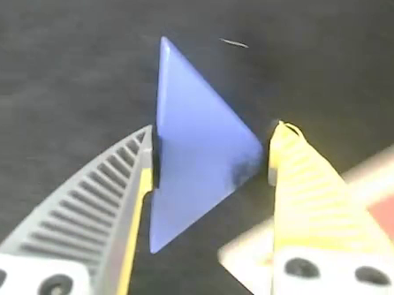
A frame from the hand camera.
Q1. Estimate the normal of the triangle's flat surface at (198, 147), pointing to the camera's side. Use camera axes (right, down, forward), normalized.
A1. [0.21, 0.55, -0.81]

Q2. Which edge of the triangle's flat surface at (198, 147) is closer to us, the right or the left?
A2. Left.

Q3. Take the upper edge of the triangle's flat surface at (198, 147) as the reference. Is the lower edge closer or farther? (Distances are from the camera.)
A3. Farther.

